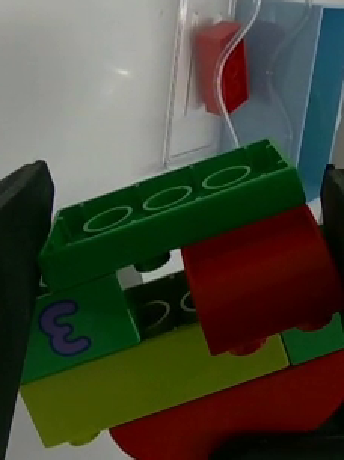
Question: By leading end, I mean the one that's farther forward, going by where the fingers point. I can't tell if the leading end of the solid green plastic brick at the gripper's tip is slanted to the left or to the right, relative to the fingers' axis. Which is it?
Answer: right

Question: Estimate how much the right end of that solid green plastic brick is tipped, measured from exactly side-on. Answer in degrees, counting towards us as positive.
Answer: 6

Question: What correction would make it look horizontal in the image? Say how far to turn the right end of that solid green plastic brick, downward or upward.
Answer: turn it down by 20°

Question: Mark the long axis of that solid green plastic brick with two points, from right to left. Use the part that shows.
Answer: (295, 168) and (38, 262)

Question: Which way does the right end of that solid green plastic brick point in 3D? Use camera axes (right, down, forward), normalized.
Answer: (0.94, -0.33, -0.10)

